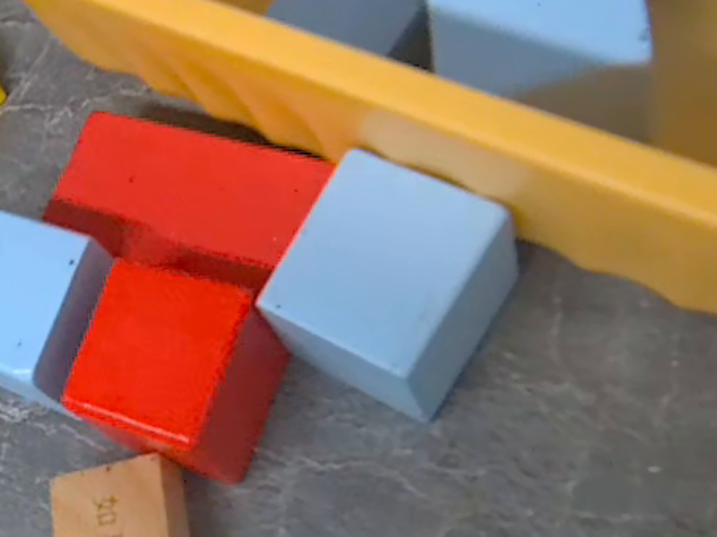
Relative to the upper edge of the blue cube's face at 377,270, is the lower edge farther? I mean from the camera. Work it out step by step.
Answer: Normal (right, down, forward): [-0.20, -0.38, -0.90]
Result: nope
